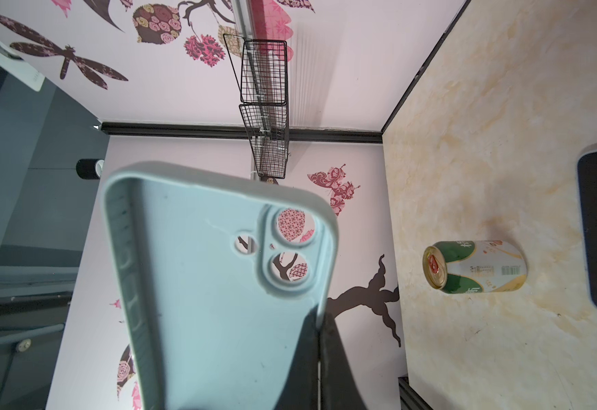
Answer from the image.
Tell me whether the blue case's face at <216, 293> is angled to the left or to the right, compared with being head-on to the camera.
Left
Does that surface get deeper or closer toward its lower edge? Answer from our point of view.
Deeper
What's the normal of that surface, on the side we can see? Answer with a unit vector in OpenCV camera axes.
(-0.15, 0.43, -0.89)
